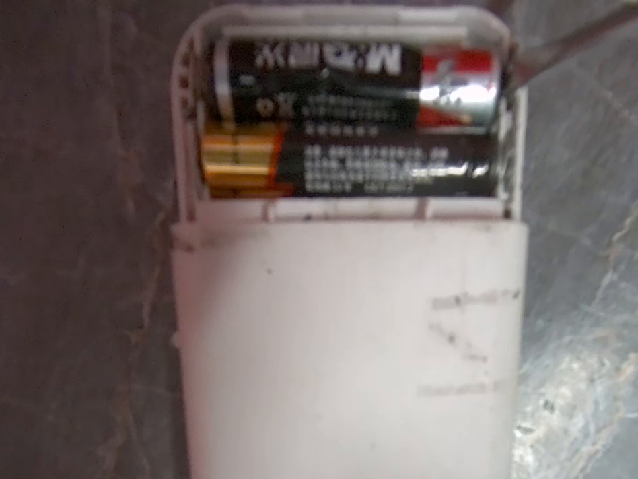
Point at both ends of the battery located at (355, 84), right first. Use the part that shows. (501, 89) and (208, 80)
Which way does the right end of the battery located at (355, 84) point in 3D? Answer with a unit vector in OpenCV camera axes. [1.00, 0.01, -0.03]
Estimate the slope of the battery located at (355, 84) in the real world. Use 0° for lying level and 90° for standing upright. 3 deg
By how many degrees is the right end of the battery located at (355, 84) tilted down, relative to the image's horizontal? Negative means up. 2
